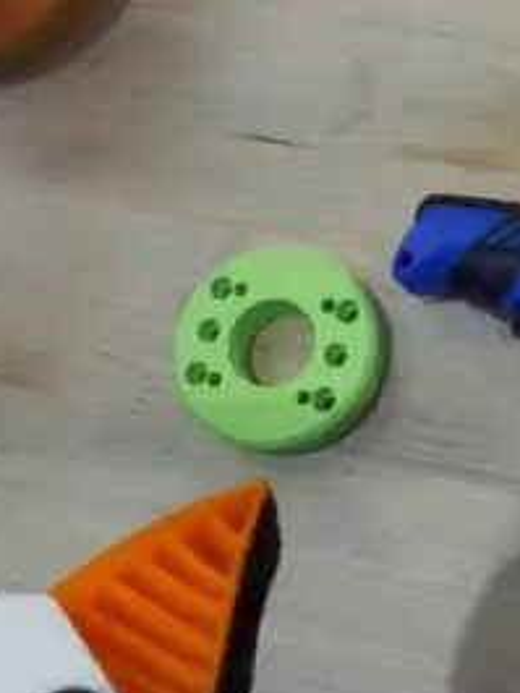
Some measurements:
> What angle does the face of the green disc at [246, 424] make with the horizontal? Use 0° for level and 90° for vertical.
0°
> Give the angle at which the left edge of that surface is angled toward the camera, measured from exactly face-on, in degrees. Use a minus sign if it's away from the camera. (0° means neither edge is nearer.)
-23
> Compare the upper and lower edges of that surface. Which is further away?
the upper edge
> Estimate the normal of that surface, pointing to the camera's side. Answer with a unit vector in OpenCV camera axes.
x=-0.37, y=-0.29, z=-0.88
